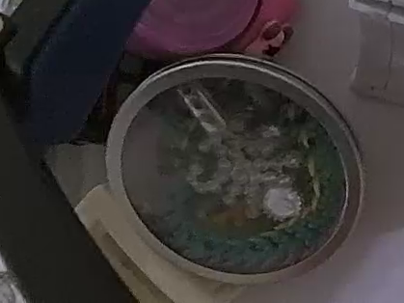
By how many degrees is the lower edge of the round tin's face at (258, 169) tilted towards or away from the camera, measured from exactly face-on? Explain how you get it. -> Normal (right, down, forward): [-0.26, 0.23, -0.94]
Result: 16 degrees away
